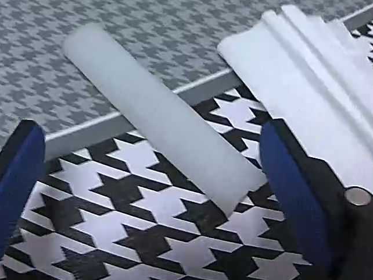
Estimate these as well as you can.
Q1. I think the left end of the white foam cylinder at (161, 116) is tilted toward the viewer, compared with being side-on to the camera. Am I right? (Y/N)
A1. N

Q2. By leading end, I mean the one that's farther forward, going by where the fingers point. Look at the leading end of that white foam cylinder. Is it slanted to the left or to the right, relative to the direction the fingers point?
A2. To the left

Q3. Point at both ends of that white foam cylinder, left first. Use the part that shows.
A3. (74, 30) and (250, 199)

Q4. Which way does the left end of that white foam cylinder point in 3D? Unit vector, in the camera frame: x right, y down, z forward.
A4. x=-0.71, y=-0.68, z=0.16

